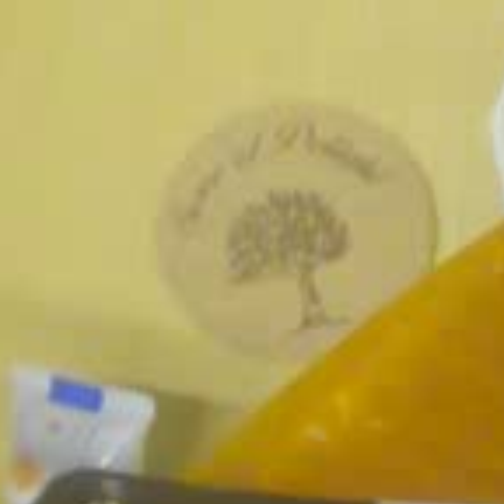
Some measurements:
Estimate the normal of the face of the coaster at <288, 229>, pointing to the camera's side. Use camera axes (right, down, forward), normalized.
(-0.48, -0.12, -0.87)
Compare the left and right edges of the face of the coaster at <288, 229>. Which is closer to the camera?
right
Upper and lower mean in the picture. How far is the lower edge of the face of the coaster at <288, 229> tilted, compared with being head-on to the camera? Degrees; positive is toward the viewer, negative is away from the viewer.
9
